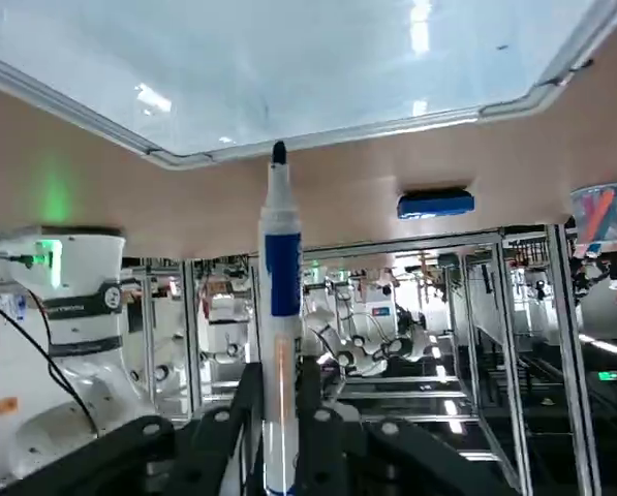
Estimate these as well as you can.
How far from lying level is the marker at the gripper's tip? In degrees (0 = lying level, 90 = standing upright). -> 75 degrees
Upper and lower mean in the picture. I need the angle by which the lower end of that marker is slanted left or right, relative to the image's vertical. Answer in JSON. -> {"direction": "none", "degrees": 0}
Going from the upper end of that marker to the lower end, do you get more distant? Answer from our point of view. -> Yes
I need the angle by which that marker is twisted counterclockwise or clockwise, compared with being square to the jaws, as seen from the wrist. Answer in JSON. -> {"direction": "clockwise", "degrees": 1}
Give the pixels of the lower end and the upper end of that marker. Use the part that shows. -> (279, 494) and (279, 142)
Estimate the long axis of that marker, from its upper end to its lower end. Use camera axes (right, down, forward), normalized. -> [-0.01, 0.98, 0.18]
